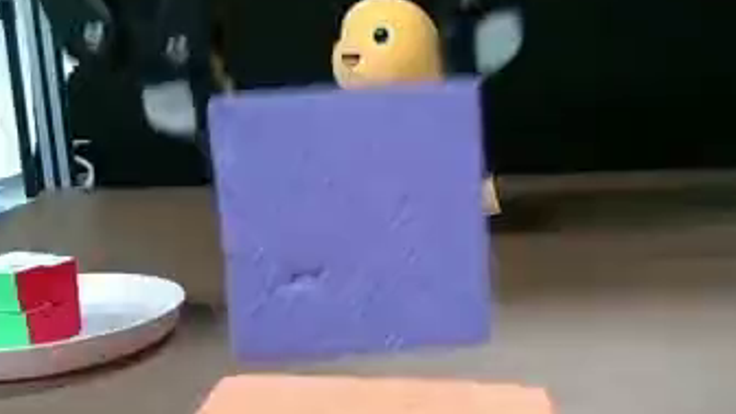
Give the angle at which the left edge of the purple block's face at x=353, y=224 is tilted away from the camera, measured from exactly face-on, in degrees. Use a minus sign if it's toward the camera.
6
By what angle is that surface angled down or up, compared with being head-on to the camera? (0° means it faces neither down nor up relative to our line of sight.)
1 degree up
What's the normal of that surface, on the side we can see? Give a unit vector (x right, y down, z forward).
(-0.08, -0.03, -1.00)
